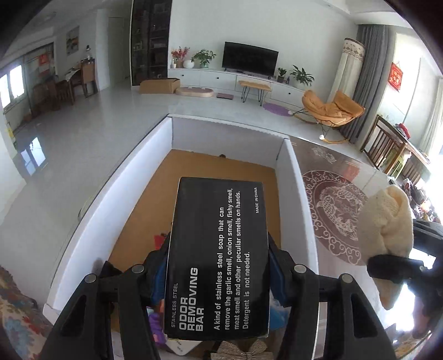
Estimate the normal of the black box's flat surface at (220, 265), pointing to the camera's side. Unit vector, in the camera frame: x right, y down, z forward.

(0.06, -0.56, -0.83)

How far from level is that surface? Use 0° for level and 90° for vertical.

13 degrees.

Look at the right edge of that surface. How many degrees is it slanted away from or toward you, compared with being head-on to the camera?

Away from me by 3 degrees.

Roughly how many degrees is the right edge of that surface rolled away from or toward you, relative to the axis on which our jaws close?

Away from me by 1 degree.

